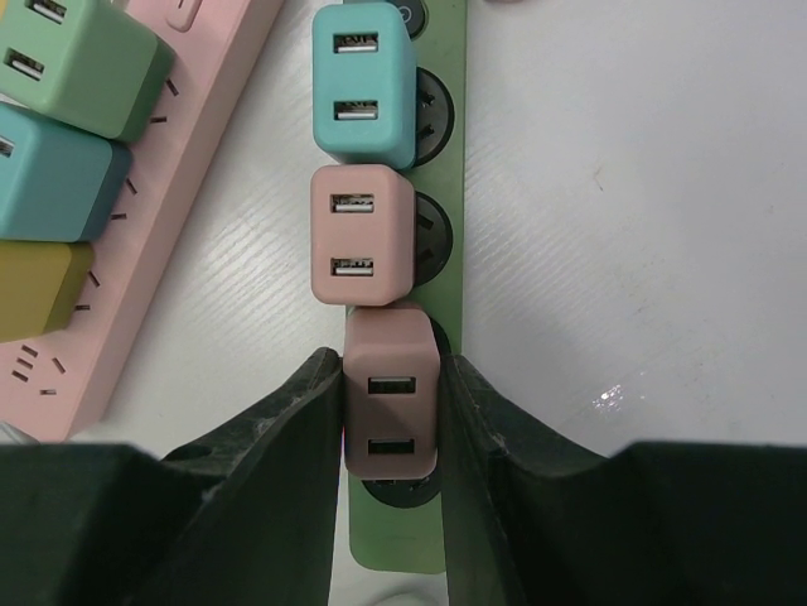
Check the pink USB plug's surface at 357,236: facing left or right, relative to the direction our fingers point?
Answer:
Left.
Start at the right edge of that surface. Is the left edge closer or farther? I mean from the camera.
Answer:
Farther.
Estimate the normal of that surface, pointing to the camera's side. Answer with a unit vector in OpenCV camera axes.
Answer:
(-0.12, 0.11, -0.99)
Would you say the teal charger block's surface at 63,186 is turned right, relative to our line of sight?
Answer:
Yep.
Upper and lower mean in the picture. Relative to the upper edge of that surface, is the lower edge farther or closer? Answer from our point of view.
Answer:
Farther.
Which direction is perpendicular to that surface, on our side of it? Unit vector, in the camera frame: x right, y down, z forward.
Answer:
(0.89, 0.45, -0.08)
